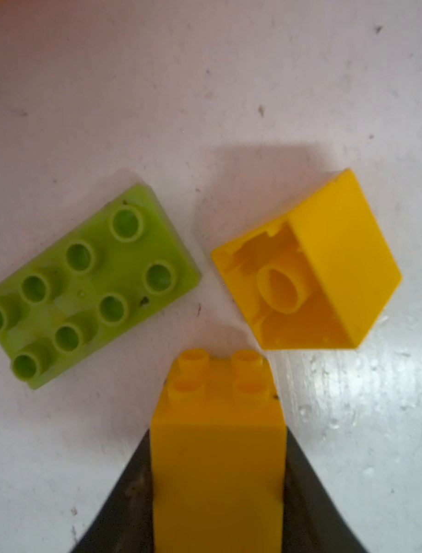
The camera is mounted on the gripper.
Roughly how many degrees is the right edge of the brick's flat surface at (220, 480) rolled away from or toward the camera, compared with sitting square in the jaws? Toward the camera by 2°
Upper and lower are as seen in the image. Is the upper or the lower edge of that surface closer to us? The upper edge
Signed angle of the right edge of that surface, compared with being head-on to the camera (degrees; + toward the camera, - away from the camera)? 0
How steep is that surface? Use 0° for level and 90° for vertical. 6°
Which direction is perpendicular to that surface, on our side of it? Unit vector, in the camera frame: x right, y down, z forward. x=-0.02, y=0.12, z=-0.99
